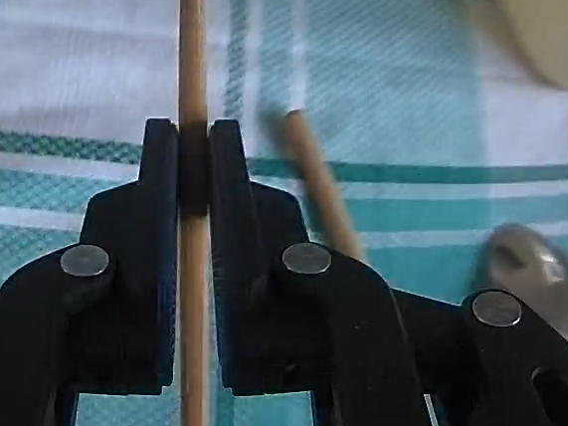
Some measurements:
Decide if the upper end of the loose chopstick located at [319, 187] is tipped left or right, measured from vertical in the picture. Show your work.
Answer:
Ends: upper [285, 108]; lower [353, 265]
Result: Left.
